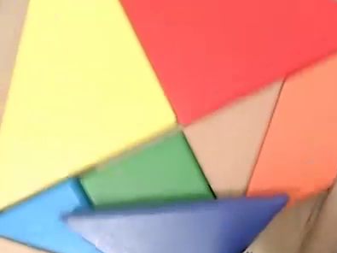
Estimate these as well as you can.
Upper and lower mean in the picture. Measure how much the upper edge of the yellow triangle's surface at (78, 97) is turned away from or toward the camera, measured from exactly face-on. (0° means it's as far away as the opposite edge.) Away by 5°
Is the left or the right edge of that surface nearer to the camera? Right
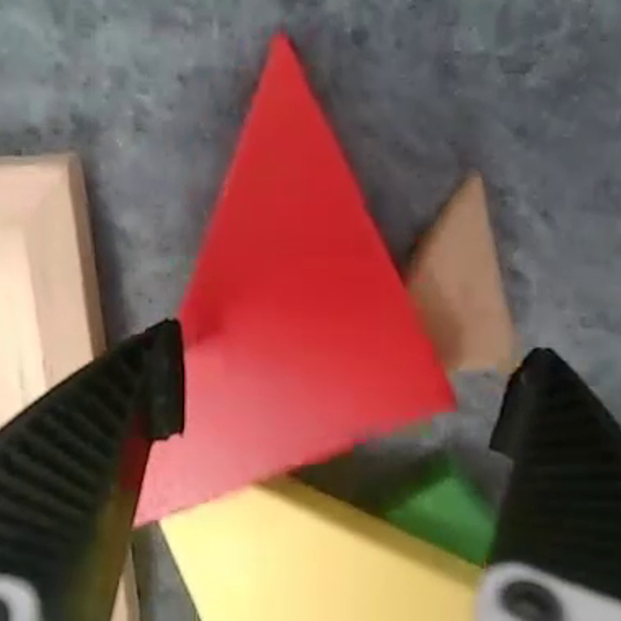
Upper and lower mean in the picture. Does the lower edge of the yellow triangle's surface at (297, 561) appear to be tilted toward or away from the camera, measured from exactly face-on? Away
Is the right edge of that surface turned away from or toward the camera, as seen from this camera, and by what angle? Toward by 10°
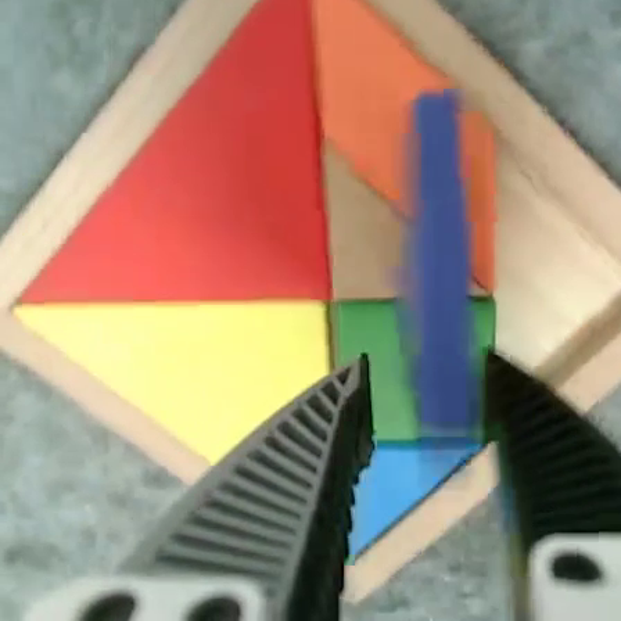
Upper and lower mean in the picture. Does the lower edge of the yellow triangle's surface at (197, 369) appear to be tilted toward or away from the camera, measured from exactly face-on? Away
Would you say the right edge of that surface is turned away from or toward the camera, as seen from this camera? Toward
